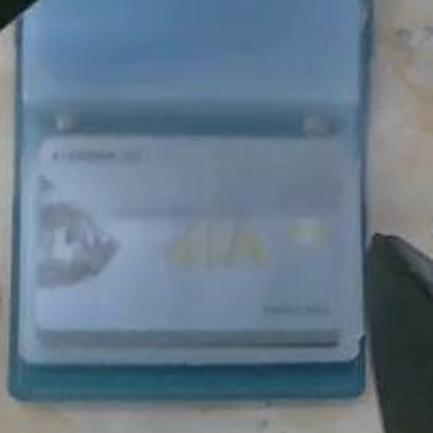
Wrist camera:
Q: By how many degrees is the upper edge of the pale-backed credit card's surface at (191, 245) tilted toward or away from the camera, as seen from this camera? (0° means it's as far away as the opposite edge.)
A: 1 deg away from the camera.
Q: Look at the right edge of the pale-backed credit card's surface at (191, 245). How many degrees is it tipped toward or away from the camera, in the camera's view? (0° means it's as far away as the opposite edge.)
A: 4 deg away from the camera.
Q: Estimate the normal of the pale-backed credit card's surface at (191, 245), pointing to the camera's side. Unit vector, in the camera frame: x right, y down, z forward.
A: (0.10, -0.05, -0.99)
